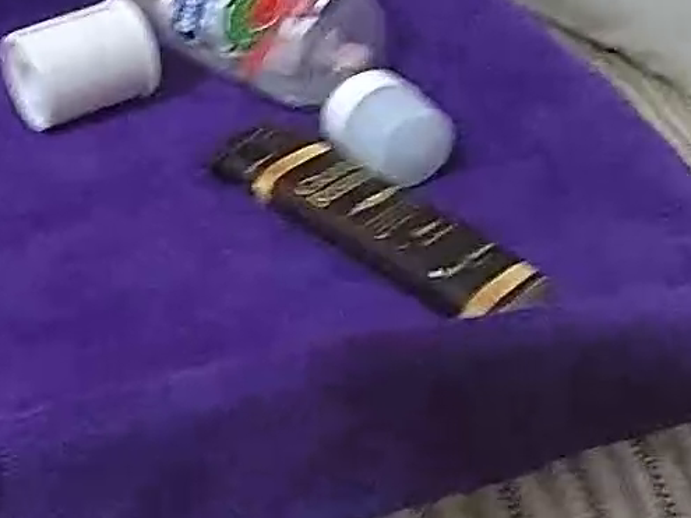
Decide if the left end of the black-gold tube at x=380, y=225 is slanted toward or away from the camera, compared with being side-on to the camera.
Away
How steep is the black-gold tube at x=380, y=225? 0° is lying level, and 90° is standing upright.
1°
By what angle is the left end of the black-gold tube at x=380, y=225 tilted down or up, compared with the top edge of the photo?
30° up
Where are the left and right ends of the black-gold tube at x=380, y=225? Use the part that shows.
x=223, y=140 and x=530, y=320
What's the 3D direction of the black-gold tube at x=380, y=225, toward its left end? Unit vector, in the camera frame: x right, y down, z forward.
[-0.76, -0.48, 0.45]
